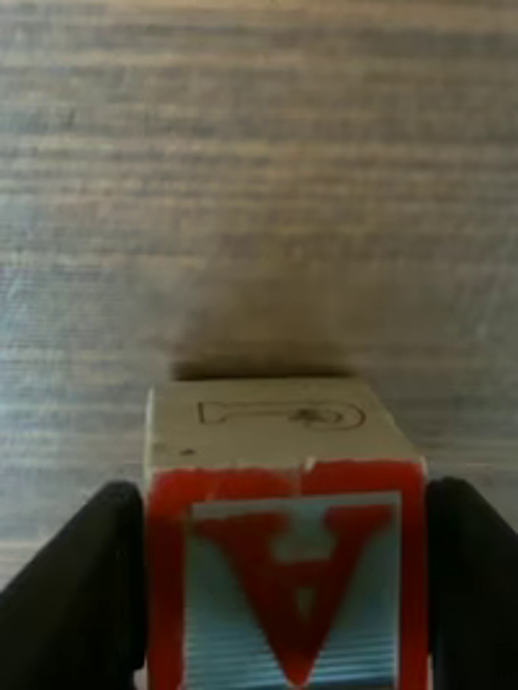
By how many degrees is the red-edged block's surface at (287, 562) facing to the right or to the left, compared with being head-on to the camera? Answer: 5° right
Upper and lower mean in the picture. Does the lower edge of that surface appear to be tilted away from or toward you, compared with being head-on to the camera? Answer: Away
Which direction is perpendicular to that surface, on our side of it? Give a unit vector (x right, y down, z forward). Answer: [0.05, 0.24, -0.97]
